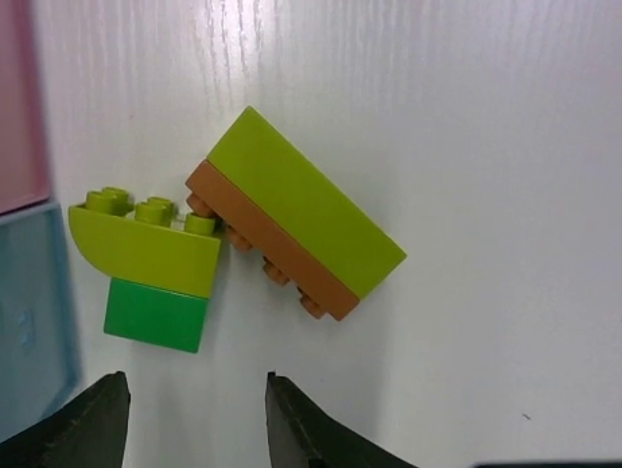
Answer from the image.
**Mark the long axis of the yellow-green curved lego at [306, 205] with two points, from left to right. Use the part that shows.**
[228, 130] and [383, 279]

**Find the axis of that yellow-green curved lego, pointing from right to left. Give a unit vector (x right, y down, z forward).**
x=-0.71, y=-0.68, z=-0.17

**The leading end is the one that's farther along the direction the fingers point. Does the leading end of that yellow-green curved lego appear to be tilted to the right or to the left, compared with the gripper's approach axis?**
to the left

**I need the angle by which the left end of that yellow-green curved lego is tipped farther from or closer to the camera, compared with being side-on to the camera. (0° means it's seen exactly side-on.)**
closer to the camera by 7°

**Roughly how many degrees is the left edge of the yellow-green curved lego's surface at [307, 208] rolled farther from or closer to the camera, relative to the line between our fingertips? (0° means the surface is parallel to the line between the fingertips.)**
farther from the camera by 5°

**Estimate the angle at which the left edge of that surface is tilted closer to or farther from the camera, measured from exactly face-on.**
closer to the camera by 4°

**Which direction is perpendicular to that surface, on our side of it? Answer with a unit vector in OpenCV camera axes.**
x=0.08, y=0.16, z=-0.98

